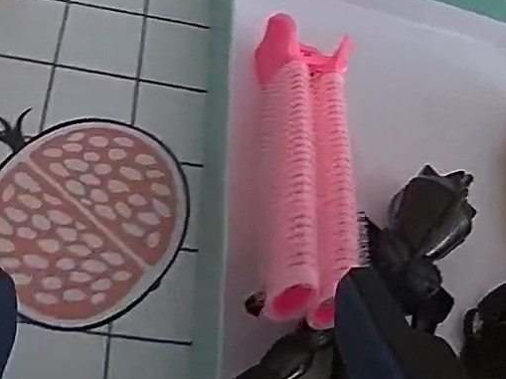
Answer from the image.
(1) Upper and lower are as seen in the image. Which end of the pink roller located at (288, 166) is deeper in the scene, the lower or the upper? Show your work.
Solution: Ends: lower (295, 319); upper (277, 13)
Axis, upper to lower (right, down, forward): (0.00, 0.76, -0.65)
Result: the upper end
